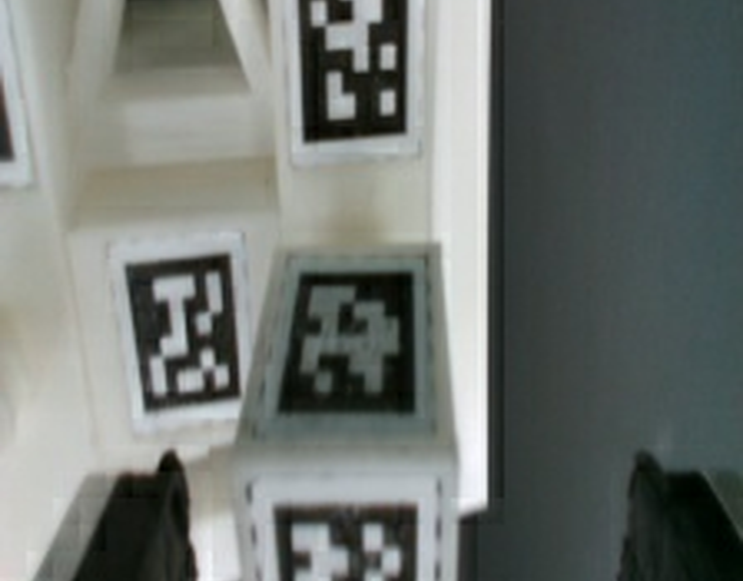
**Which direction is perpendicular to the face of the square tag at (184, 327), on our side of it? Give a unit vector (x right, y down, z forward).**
(0.10, 0.51, -0.86)

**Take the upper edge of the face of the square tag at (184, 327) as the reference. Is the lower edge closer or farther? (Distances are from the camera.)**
farther

